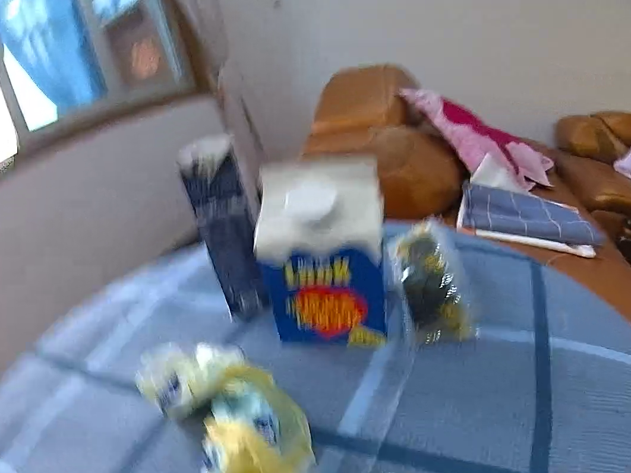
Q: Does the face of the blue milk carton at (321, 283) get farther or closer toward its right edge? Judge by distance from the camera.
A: Closer
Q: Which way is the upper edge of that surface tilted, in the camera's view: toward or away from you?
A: Toward me
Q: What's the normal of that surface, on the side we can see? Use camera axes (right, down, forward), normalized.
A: x=-0.14, y=0.39, z=-0.91
